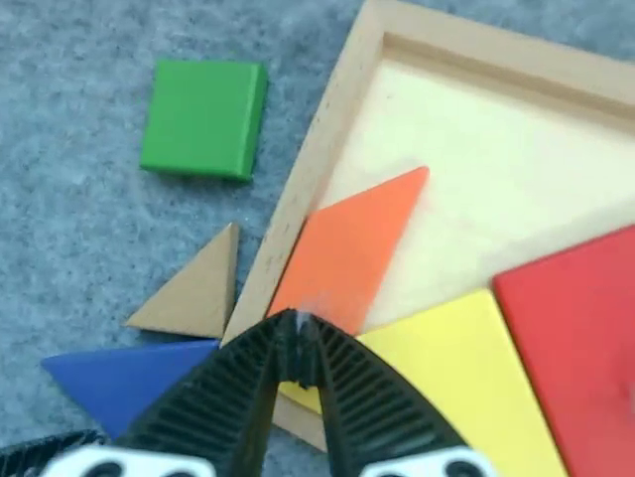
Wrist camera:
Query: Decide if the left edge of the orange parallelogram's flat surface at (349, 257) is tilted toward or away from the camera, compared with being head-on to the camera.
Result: away from the camera
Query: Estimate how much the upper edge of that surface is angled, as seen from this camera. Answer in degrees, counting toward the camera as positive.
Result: -1
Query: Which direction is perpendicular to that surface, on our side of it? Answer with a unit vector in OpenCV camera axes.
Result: [-0.26, -0.05, -0.96]
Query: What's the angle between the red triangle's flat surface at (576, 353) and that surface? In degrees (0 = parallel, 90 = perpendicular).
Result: 1 degree
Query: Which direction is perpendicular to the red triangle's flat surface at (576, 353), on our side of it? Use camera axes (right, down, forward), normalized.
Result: [-0.26, -0.03, -0.97]
